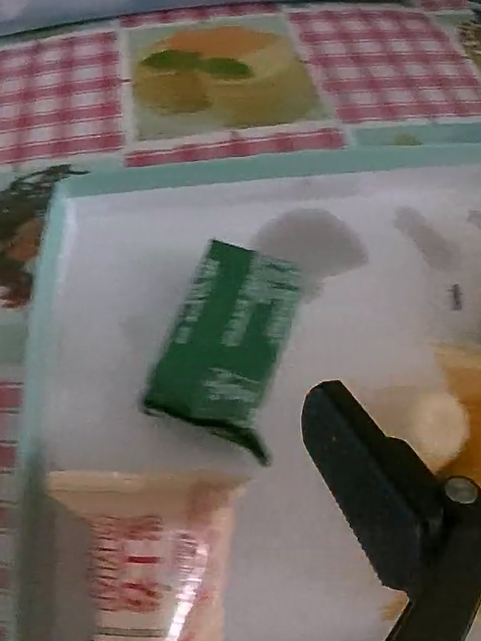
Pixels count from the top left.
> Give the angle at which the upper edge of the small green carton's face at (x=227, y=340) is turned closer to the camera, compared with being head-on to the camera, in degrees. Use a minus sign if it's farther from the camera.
-22
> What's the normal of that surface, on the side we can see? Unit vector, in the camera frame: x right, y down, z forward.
[0.01, -0.40, -0.92]
